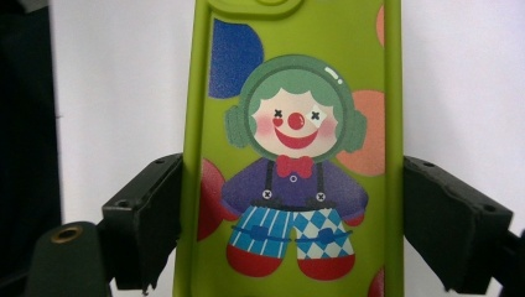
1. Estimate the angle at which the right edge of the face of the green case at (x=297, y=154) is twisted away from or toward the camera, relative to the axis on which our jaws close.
toward the camera by 1°
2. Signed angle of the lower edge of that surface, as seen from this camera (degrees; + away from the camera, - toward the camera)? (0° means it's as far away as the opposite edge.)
-6
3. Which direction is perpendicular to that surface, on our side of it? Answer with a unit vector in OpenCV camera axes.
[-0.01, -0.12, -0.99]
